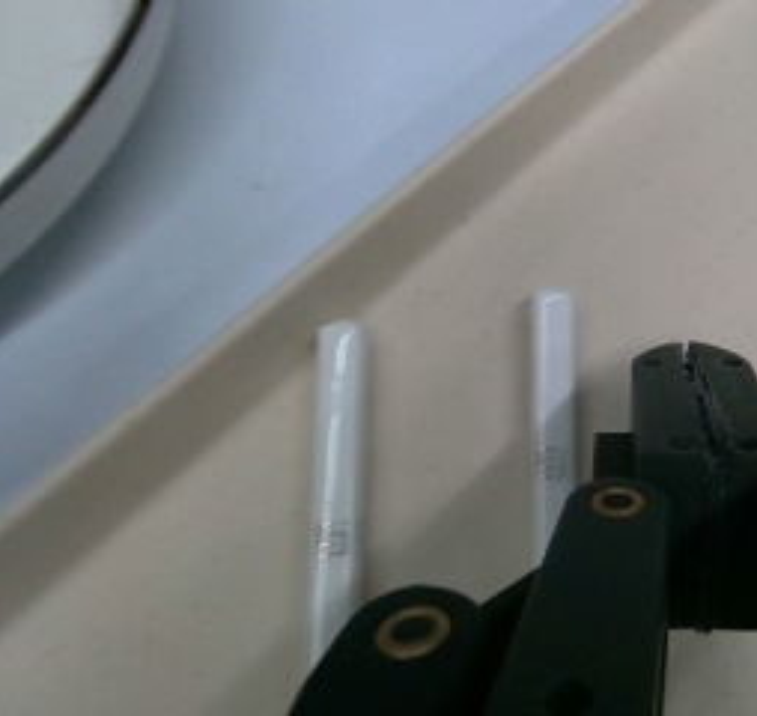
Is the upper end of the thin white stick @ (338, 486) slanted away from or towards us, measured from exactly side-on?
away
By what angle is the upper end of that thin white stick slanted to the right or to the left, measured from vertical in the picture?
2° right
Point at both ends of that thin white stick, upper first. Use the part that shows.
(344, 323) and (332, 664)
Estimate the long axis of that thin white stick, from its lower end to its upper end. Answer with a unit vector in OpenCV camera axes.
[0.02, -0.94, 0.34]
